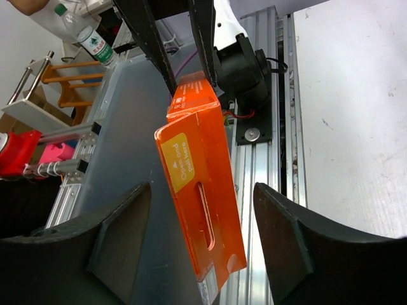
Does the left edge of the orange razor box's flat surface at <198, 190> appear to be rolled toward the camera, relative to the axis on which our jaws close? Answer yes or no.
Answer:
yes
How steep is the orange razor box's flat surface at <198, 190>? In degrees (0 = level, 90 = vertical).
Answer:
84 degrees
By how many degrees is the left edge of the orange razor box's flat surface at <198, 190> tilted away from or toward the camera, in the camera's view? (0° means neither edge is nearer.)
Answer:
toward by 51 degrees
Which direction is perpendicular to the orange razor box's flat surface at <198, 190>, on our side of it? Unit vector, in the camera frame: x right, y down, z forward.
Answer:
(0.78, 0.05, -0.62)
